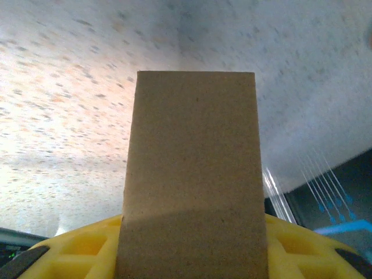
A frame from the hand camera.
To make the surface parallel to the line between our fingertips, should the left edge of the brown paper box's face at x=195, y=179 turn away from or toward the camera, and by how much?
Turn it 2° away from the camera
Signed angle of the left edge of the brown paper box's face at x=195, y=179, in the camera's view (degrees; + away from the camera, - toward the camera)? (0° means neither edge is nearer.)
-3
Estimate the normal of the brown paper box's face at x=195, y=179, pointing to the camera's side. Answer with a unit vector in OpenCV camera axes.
(0.02, -0.27, -0.96)
